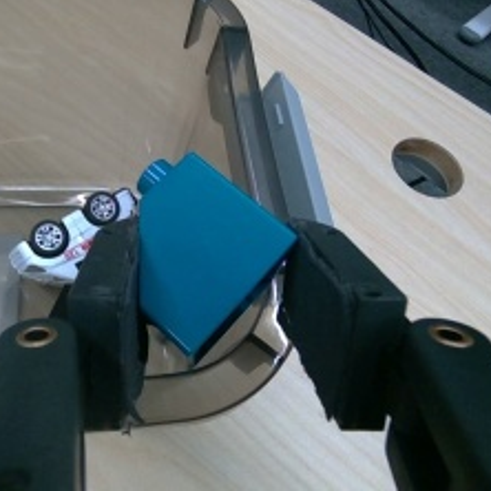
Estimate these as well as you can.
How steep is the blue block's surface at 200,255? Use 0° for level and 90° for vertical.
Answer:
17 deg
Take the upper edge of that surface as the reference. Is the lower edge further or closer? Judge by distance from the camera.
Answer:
Closer
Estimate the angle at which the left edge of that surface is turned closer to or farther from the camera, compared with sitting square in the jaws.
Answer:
Farther by 6 deg
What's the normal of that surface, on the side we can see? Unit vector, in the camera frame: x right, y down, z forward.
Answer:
x=0.04, y=-0.26, z=-0.96
